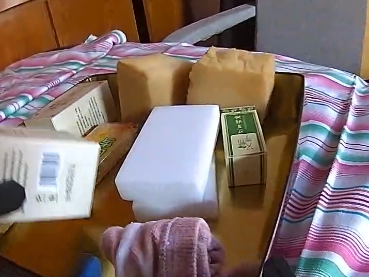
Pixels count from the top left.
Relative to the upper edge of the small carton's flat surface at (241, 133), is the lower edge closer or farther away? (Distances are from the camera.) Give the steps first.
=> Normal (right, down, forward): (-0.18, -0.81, -0.56)
Result: closer
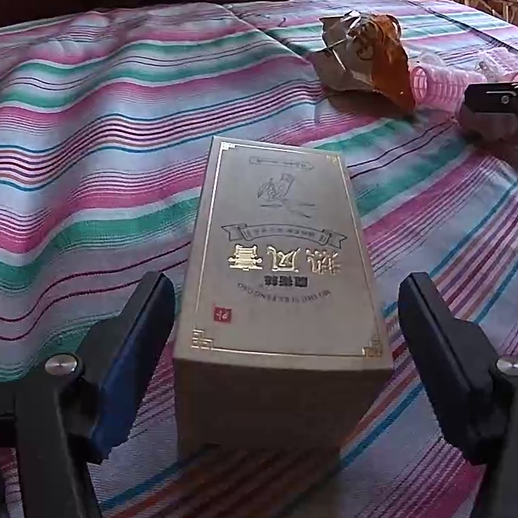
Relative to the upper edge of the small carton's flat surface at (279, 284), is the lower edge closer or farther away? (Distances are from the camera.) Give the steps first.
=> Normal (right, down, forward): (0.11, -0.66, -0.74)
Result: closer
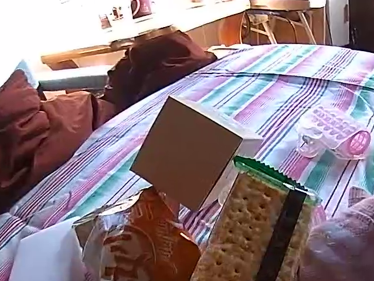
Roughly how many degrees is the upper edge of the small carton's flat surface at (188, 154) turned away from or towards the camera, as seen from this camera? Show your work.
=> Normal (right, down, forward): (-0.33, -0.05, -0.94)
Result: away from the camera by 1 degree
